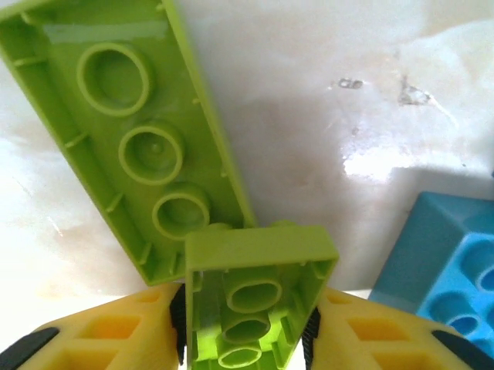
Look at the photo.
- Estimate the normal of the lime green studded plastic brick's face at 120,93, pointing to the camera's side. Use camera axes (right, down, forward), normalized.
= [0.02, 0.41, -0.91]
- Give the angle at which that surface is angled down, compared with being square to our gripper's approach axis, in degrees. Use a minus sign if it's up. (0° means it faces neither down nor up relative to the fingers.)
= -1
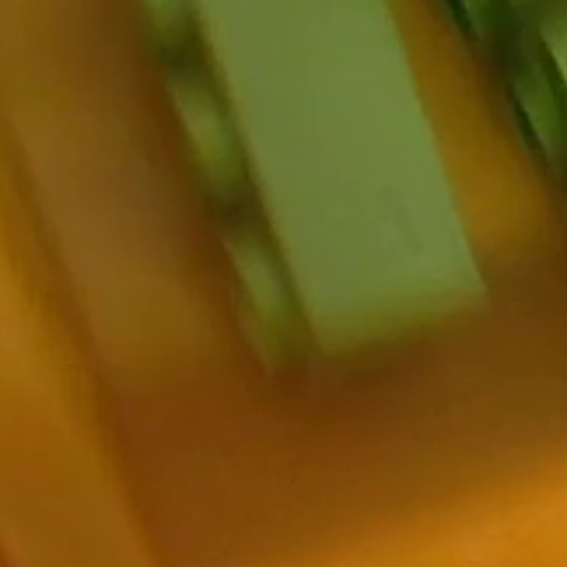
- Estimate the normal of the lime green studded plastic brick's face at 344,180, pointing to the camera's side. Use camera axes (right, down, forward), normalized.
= [0.05, -0.24, -0.97]
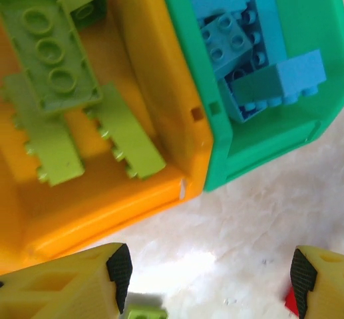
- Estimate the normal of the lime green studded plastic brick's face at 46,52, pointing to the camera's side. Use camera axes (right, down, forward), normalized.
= [0.31, -0.06, -0.95]
